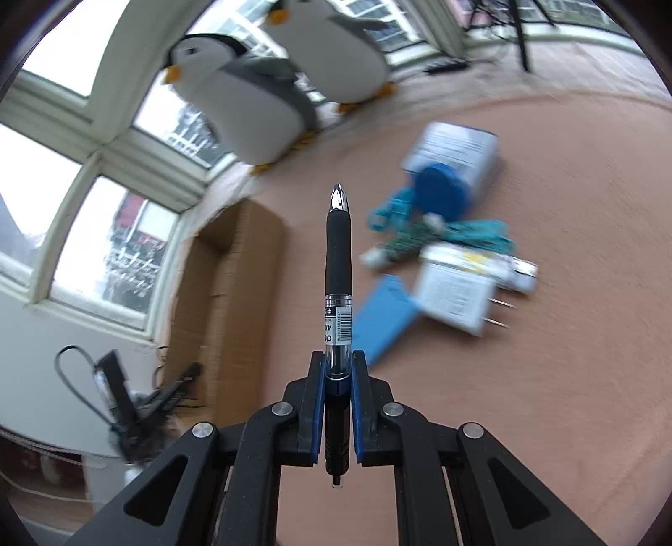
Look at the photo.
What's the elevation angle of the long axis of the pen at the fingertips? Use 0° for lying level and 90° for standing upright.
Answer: 12 deg
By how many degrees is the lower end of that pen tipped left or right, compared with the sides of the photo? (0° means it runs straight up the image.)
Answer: 0 deg
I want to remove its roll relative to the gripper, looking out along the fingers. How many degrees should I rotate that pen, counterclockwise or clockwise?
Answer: 0 deg
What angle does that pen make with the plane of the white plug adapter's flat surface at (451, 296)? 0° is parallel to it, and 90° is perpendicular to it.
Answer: 13 deg
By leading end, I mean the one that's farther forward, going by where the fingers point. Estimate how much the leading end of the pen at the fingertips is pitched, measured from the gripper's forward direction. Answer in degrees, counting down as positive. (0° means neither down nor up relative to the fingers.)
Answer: -69
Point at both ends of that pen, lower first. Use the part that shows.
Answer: (337, 487) and (339, 184)
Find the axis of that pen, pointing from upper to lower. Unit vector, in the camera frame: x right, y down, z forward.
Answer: (-0.01, 0.98, -0.18)
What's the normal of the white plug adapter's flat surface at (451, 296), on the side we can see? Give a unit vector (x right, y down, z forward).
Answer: (-0.60, -0.37, -0.71)
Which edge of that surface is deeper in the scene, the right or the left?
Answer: left
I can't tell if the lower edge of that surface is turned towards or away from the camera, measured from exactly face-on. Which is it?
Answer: towards
